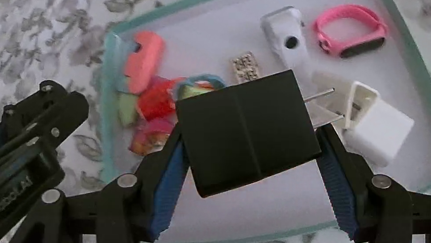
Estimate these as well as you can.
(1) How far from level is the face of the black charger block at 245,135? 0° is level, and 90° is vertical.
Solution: 10°
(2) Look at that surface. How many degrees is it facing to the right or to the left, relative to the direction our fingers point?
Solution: left by 5°
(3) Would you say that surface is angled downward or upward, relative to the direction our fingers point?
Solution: up
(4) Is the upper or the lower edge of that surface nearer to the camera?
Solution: lower
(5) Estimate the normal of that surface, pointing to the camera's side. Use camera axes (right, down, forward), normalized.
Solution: x=-0.18, y=-0.22, z=-0.96
